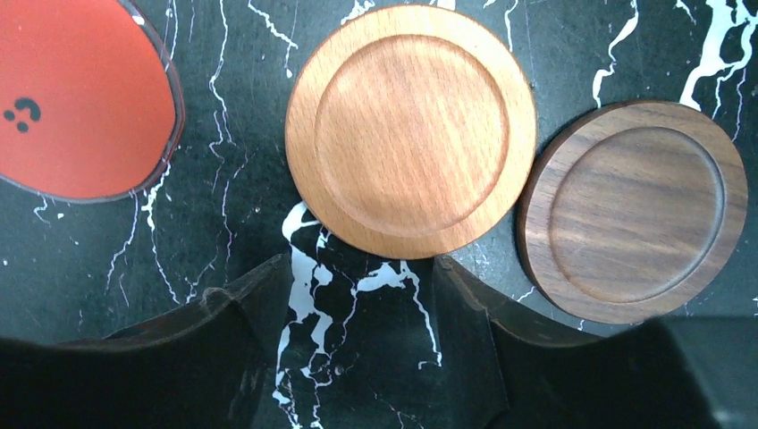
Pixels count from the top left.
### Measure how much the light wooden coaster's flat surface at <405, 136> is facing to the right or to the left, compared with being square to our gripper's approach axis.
right by 2 deg

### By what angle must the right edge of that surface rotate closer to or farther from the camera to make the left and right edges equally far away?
turn it closer to the camera by 6 deg

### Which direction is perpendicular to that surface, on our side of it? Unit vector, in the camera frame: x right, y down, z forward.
(0.04, 0.21, -0.98)

